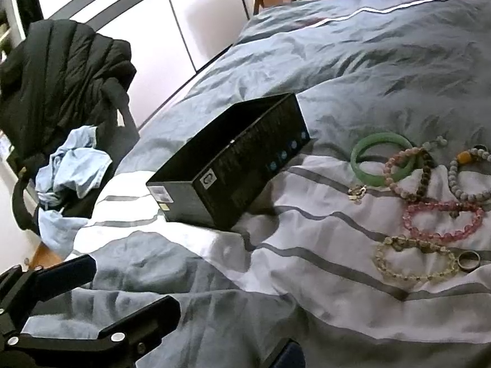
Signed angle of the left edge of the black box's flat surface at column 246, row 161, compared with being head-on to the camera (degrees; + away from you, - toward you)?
-40
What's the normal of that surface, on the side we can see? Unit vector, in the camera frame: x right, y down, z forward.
(0.65, 0.03, -0.76)
